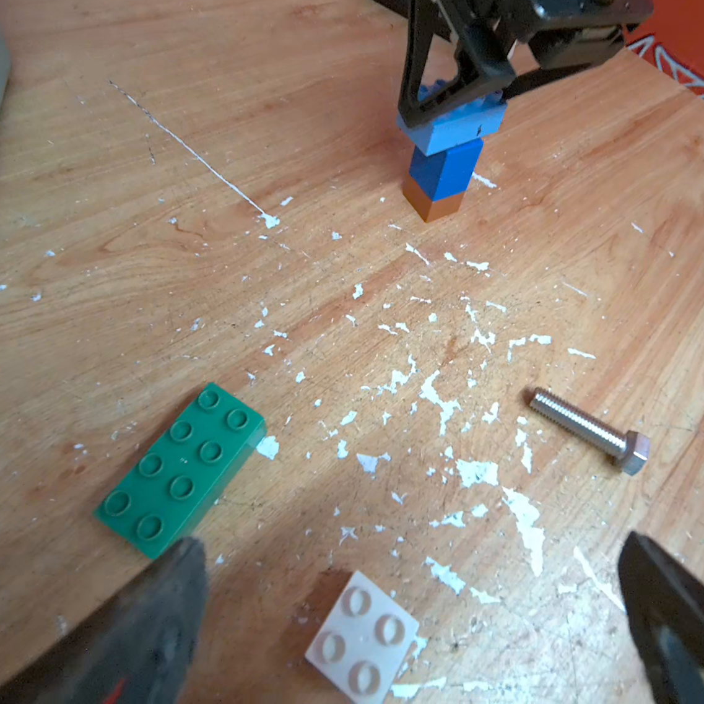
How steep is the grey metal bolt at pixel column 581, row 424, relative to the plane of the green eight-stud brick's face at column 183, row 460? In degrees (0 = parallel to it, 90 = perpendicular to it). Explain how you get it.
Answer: Ends: right column 646, row 462; left column 524, row 391
Axis, left to right (right, down, forward): [0.82, 0.49, -0.29]
Other normal: [0.08, -0.47, -0.88]
Result: 5°
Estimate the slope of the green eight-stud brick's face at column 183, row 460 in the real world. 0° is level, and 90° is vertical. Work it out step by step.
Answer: Normal (right, down, forward): [0.08, -0.47, -0.88]
Up: [0.09, -0.47, -0.88]
Result: 0°
